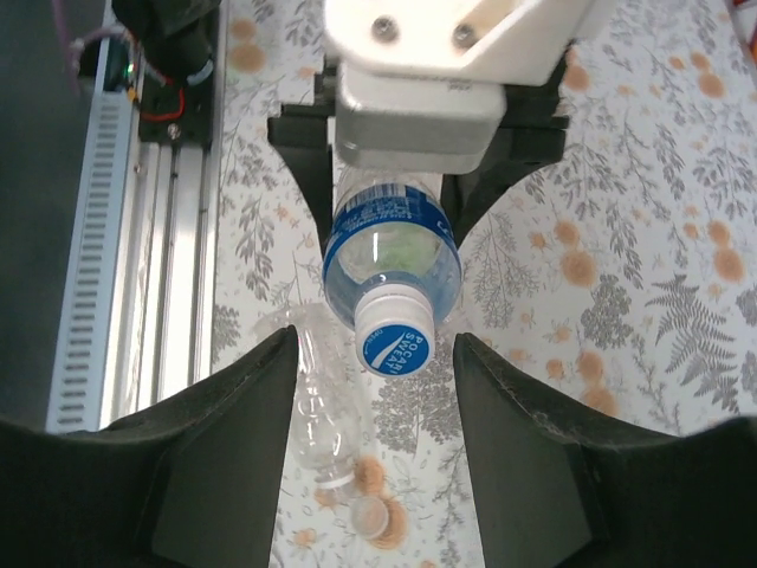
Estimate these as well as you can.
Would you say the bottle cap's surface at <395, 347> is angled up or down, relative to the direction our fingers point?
up
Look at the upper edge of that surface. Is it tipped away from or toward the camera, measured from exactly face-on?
toward
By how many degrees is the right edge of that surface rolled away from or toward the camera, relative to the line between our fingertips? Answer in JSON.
{"direction": "away", "degrees": 1}
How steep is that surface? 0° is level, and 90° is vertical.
50 degrees
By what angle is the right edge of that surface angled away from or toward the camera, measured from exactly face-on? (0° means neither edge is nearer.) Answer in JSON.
{"direction": "away", "degrees": 2}
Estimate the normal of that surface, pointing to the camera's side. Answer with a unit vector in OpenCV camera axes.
[0.00, 0.53, -0.85]
